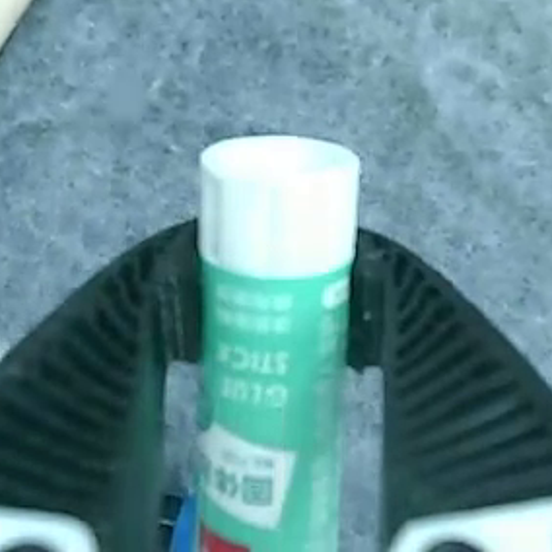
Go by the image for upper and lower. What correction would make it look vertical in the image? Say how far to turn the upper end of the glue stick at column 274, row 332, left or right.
turn it 2° left

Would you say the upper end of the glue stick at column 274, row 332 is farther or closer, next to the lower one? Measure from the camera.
closer

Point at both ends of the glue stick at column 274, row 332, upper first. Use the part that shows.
column 281, row 139 and column 266, row 551

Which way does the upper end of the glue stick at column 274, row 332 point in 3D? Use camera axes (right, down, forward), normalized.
(0.03, -0.96, -0.28)

